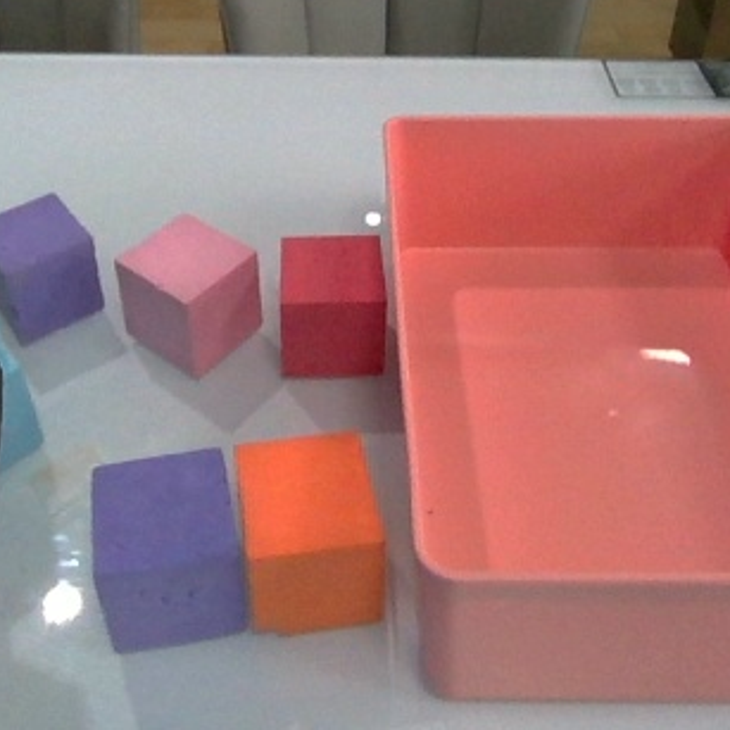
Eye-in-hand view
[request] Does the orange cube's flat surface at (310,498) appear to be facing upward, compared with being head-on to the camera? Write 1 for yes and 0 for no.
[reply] 1
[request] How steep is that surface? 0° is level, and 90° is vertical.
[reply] 2 degrees.
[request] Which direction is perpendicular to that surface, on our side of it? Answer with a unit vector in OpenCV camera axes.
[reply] [0.03, -0.69, -0.72]
